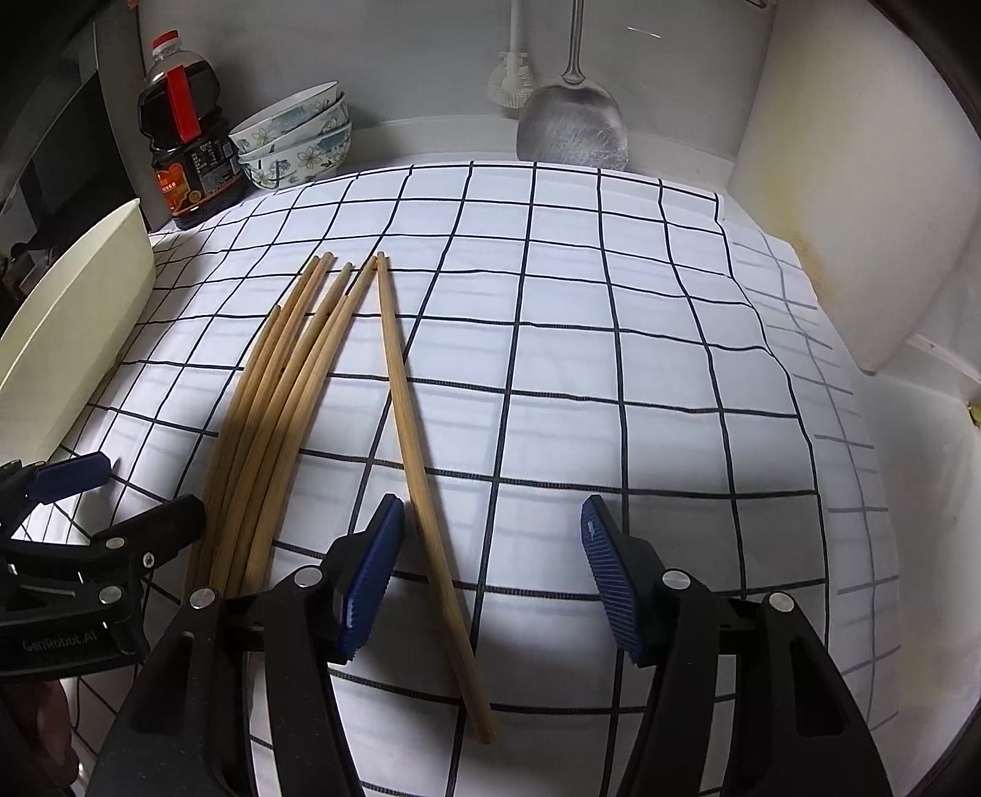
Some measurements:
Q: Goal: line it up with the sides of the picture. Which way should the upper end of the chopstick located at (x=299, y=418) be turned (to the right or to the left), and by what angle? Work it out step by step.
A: Ends: upper (x=375, y=251); lower (x=251, y=595)
Result: Turn it left by 20 degrees
